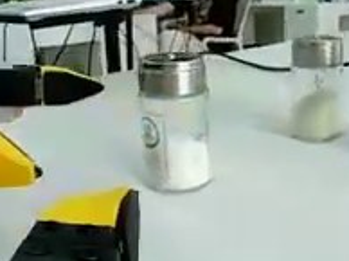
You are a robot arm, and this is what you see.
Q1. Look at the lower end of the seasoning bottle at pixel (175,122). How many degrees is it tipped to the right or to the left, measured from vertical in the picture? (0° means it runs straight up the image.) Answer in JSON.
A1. {"direction": "right", "degrees": 3}

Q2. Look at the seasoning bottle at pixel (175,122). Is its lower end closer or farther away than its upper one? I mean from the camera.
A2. Farther away.

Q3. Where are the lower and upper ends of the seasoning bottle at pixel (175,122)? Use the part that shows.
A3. (180,190) and (172,53)

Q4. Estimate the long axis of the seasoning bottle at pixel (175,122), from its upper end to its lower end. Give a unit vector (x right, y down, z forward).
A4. [0.05, 0.94, 0.33]

